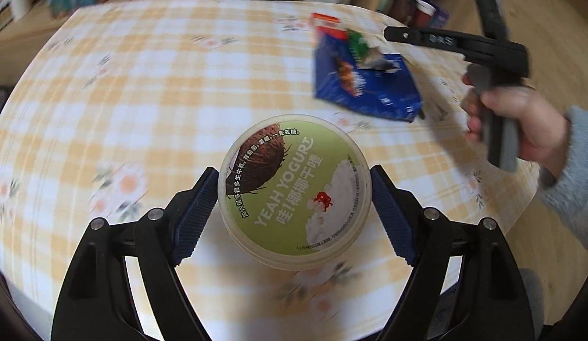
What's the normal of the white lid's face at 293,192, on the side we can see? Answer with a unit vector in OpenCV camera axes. x=0.05, y=-0.26, z=-0.96
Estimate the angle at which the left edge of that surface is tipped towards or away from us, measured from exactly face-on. 3° towards
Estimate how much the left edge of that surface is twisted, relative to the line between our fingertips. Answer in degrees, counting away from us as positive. -2
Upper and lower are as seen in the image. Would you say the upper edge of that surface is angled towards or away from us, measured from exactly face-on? away
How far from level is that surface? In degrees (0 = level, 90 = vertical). 15°
